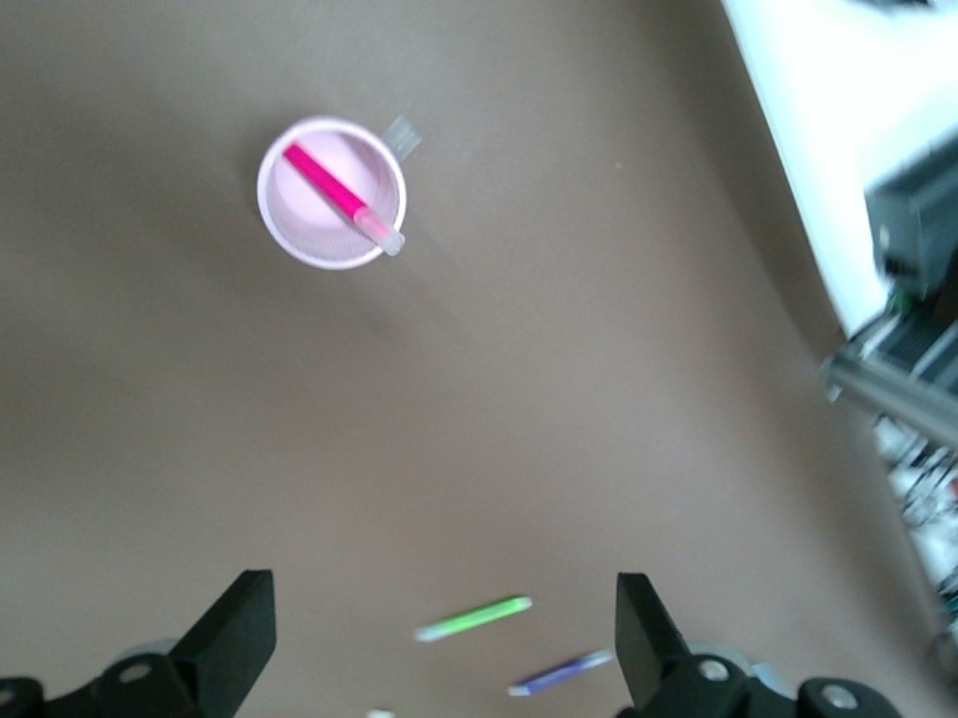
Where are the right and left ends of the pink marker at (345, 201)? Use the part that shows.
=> (400, 250) and (286, 148)
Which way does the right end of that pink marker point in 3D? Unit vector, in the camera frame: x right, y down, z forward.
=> x=0.74, y=0.66, z=0.10
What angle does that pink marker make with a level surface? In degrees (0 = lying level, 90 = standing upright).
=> 22°
